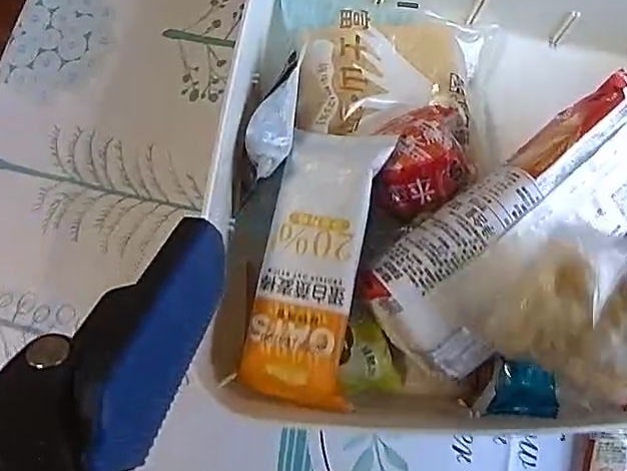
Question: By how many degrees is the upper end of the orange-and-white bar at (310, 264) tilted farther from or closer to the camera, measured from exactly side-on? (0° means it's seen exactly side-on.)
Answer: 8 degrees farther from the camera

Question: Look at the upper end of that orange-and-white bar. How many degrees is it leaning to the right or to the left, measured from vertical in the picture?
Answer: 11 degrees to the right

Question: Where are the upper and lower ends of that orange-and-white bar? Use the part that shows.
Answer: (339, 125) and (284, 403)

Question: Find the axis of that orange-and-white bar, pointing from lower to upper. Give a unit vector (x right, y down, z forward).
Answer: [0.20, -0.96, 0.17]

